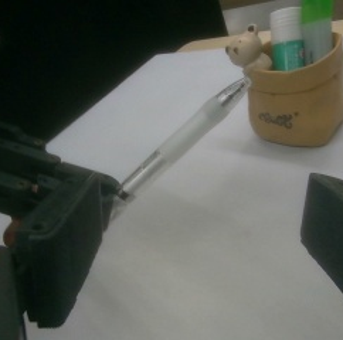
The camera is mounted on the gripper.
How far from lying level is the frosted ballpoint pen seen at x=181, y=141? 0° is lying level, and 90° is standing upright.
22 deg

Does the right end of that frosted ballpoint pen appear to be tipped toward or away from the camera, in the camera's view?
toward

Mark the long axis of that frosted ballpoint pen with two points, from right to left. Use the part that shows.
x=249, y=80 and x=117, y=199

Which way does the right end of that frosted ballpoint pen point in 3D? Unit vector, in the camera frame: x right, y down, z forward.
(0.70, -0.60, -0.39)

